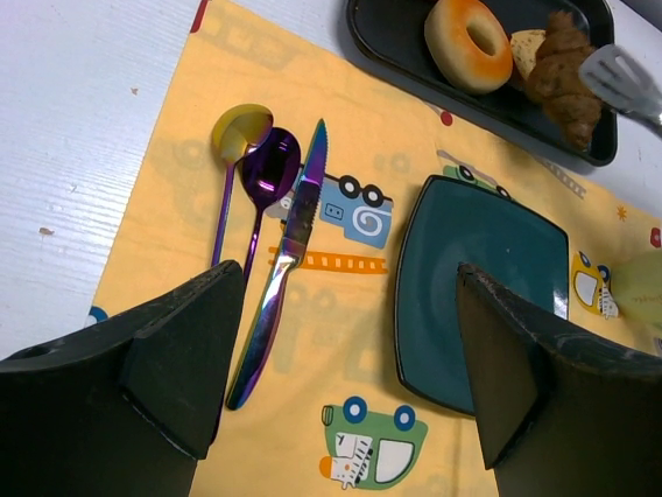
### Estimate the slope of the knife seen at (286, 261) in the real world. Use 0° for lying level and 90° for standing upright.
0°

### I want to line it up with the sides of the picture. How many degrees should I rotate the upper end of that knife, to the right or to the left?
turn it to the left by 18°

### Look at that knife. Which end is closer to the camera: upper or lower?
the lower end

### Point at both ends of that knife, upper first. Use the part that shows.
(330, 122) and (238, 411)

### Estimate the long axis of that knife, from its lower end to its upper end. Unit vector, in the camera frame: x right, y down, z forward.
x=0.26, y=-0.92, z=0.28

